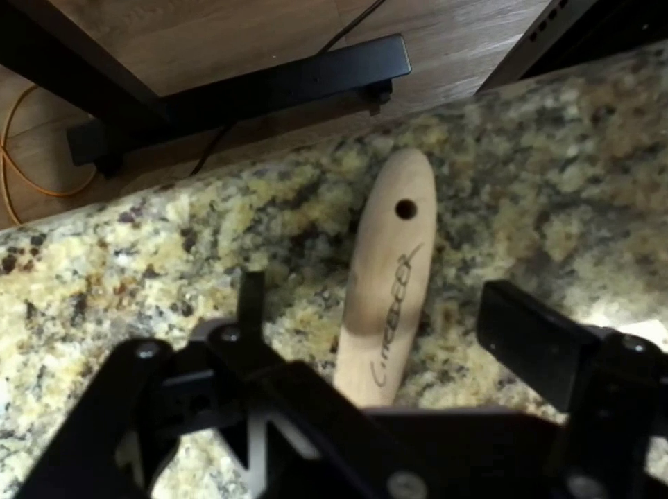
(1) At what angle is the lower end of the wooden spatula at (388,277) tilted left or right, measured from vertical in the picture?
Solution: left by 11 degrees
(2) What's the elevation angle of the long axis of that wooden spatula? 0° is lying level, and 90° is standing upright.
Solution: 0 degrees
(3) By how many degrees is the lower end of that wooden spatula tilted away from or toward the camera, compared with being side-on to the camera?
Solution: 0 degrees
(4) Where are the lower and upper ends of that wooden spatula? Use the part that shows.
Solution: (364,407) and (412,149)
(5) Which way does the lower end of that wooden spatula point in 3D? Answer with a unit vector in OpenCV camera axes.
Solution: [-0.19, 0.98, -0.03]
